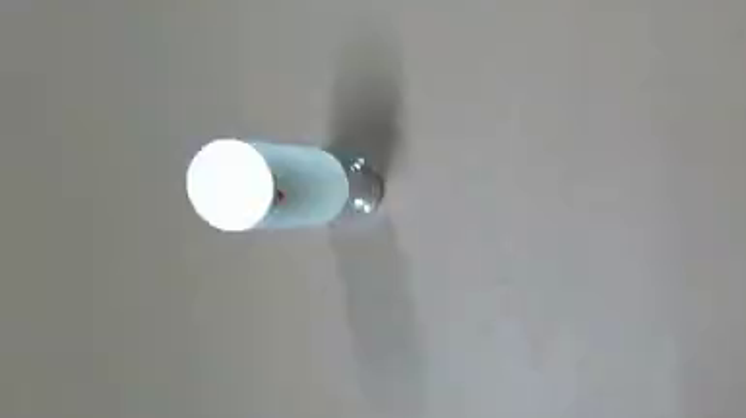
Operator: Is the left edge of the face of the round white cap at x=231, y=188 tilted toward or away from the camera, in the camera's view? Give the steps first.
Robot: Normal (right, down, forward): [-0.33, 0.01, -0.95]
Result: away
